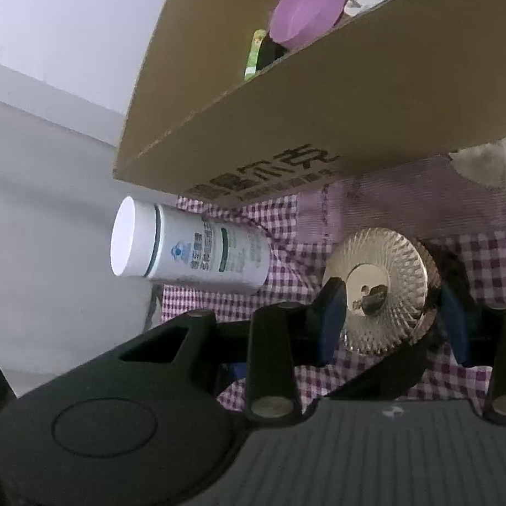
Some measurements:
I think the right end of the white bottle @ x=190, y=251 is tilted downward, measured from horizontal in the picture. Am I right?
yes

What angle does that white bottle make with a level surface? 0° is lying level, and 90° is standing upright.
87 degrees

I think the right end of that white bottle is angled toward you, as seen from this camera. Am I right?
no

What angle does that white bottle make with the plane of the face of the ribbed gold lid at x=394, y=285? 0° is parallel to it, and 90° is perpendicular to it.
82 degrees

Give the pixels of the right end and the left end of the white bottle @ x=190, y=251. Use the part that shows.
x=270, y=270 and x=112, y=230

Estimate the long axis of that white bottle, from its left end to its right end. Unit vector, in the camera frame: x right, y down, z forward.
[0.82, 0.19, 0.53]

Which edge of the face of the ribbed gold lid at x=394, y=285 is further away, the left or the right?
left

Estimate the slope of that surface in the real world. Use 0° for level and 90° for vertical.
9 degrees

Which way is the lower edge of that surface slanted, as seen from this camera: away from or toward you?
toward

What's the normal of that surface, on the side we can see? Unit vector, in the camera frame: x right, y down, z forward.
[-0.76, -0.30, -0.58]

